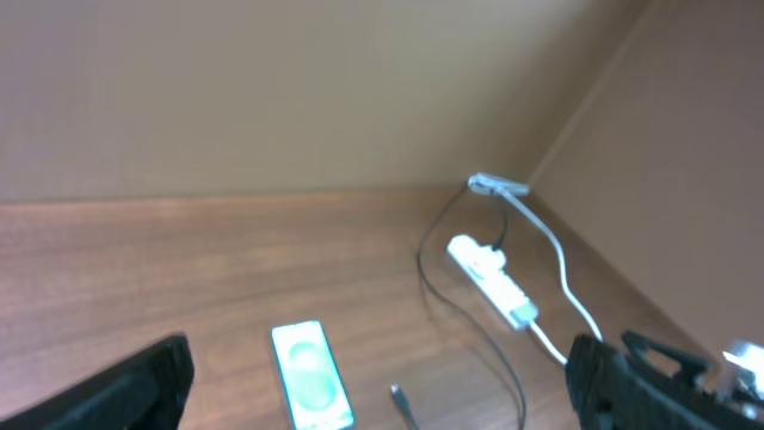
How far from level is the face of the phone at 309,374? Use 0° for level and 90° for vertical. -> 2 degrees.
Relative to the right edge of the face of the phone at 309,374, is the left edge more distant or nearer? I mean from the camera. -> Nearer.
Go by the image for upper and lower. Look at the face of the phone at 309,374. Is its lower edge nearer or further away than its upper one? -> Nearer.
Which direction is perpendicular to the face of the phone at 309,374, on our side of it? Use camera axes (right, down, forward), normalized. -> x=0.33, y=-0.73, z=-0.60
